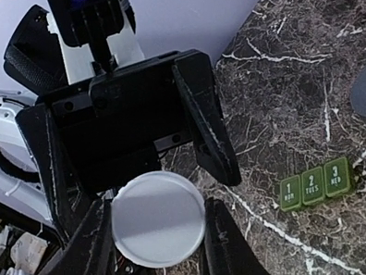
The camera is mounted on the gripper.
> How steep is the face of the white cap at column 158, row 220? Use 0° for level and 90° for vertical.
59 degrees.
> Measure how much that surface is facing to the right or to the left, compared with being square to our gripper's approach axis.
4 degrees left.
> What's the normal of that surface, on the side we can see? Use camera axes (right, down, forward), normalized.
(0.02, -0.06, -1.00)
